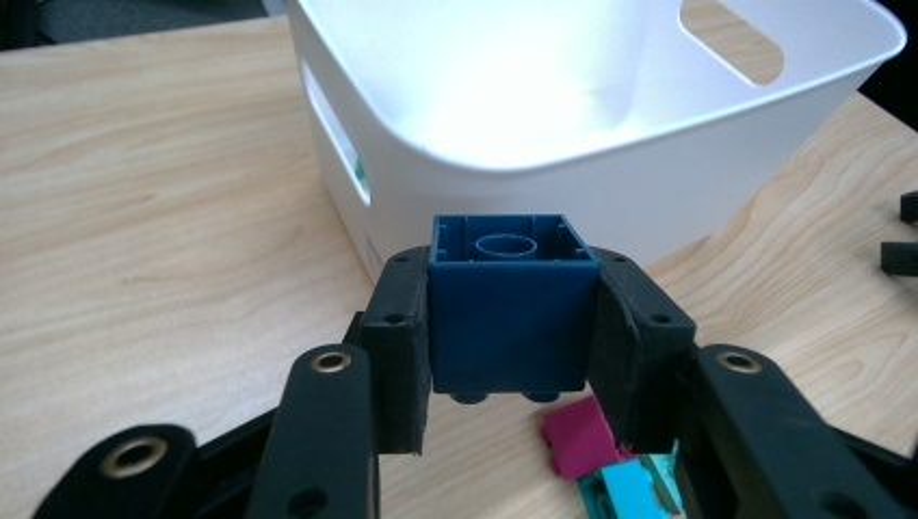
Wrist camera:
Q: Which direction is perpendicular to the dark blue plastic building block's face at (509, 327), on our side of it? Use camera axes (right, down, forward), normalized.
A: (0.00, 0.31, -0.95)
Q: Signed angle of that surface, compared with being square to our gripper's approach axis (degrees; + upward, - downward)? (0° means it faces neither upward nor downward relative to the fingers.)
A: -1
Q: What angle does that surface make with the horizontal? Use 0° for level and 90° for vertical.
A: 53°
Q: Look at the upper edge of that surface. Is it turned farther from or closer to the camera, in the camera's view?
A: closer
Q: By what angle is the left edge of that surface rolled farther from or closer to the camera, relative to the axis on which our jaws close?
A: 0°
